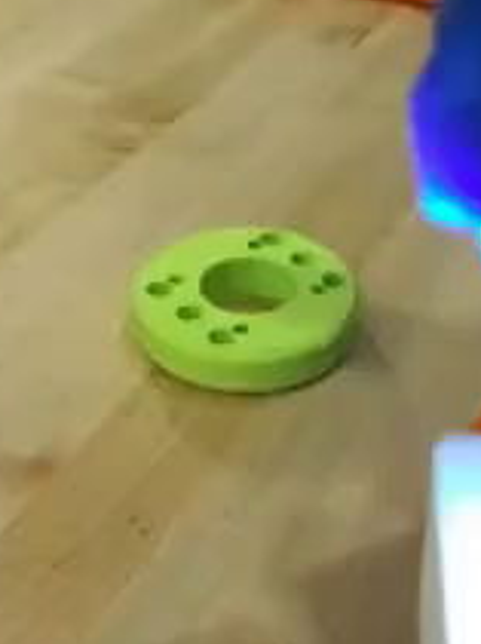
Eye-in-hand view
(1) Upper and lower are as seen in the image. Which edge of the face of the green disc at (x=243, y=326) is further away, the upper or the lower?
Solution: upper
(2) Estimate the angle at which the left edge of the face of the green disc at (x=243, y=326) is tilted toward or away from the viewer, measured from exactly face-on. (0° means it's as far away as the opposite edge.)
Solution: toward by 1 degree
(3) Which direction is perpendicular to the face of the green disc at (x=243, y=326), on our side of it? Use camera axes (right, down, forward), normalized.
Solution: x=0.01, y=-0.78, z=-0.62
